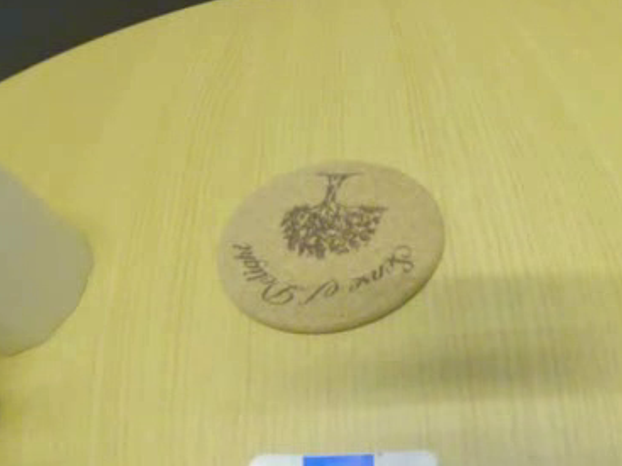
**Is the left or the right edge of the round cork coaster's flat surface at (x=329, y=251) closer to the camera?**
Right

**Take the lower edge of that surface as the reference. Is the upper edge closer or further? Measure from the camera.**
Further

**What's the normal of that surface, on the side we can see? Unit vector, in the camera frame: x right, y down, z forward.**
[-0.22, -0.68, -0.70]

